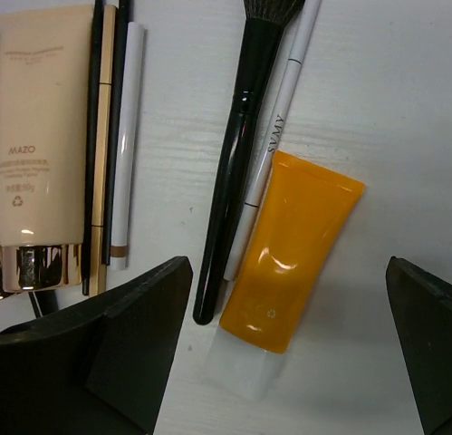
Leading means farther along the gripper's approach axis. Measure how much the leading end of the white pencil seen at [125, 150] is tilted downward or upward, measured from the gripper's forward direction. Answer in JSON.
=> {"direction": "up", "degrees": 44}
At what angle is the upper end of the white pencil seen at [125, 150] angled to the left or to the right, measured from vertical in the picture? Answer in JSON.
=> {"direction": "right", "degrees": 4}
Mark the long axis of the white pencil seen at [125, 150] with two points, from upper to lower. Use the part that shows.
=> [136, 22] and [117, 269]
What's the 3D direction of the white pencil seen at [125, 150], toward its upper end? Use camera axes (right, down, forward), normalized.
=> (0.09, -0.99, -0.07)
